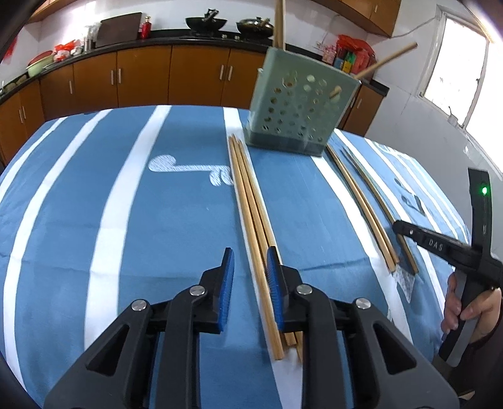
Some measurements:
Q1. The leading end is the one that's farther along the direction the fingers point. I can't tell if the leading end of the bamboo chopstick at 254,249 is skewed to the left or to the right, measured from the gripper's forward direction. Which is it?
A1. Left.

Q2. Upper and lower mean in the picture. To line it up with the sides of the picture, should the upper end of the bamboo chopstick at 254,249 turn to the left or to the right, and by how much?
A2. Turn it right by 13°.

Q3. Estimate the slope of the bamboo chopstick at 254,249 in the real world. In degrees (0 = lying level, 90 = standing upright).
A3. 0°.

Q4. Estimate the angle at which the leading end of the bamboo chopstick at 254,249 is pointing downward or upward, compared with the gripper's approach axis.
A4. Up by 34°.

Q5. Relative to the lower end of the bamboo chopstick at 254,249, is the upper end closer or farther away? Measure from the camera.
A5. Farther away.

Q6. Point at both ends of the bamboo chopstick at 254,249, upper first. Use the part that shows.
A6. 229,137 and 280,359

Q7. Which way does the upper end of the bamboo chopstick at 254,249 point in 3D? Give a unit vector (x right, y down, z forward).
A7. [-0.19, -0.75, 0.63]

